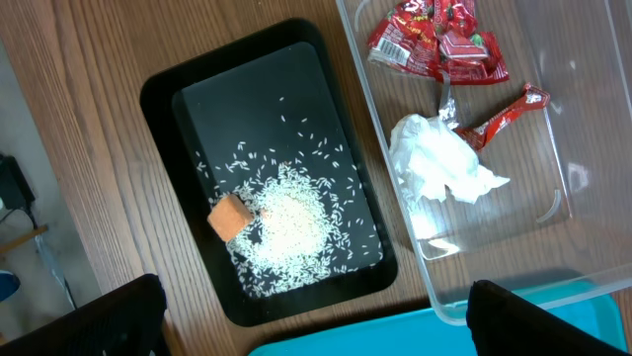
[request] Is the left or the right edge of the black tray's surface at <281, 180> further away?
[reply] Left
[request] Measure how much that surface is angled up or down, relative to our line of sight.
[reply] Down by 9 degrees
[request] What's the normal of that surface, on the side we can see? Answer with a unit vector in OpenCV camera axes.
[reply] [-0.08, 0.14, -0.99]
